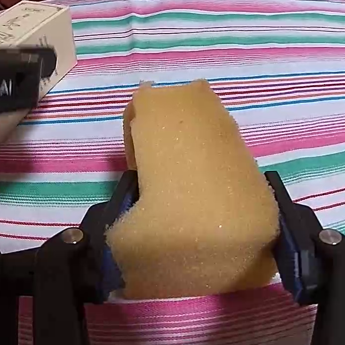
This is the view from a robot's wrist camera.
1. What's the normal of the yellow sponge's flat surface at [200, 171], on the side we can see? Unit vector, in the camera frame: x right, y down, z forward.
(0.02, -0.55, -0.84)
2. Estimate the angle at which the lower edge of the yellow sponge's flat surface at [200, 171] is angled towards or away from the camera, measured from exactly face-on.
Towards the camera by 34°
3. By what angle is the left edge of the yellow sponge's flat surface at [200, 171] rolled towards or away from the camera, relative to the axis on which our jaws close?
Towards the camera by 5°
